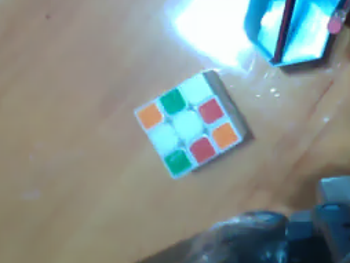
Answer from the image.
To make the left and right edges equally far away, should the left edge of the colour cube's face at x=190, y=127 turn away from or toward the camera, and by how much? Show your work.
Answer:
Normal (right, down, forward): [-0.09, 0.06, -0.99]
Result: Turn it toward the camera by 3°
